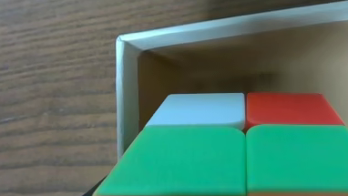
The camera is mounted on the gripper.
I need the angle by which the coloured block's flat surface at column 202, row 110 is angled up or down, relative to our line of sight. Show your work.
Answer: Normal (right, down, forward): [-0.08, -0.92, -0.39]
Result: Up by 64°.
